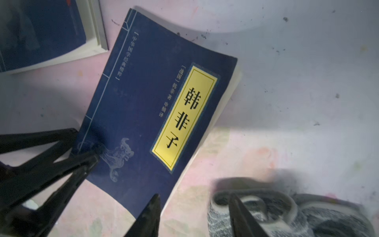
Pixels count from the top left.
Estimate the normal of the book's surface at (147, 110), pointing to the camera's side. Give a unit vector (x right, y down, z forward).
x=-0.15, y=0.10, z=-0.98

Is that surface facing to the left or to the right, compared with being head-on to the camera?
Left

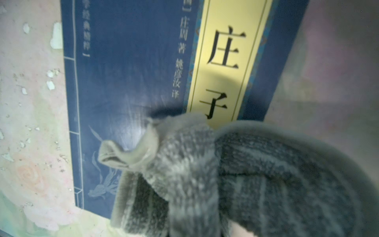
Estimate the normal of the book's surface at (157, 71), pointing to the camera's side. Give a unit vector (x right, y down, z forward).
x=-0.19, y=0.25, z=-0.95

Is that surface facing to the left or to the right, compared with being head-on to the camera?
Left

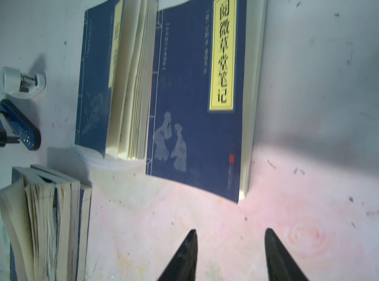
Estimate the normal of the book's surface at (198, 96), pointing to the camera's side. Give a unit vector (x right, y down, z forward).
x=-0.58, y=0.02, z=-0.81

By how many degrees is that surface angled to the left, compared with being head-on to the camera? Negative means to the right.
33

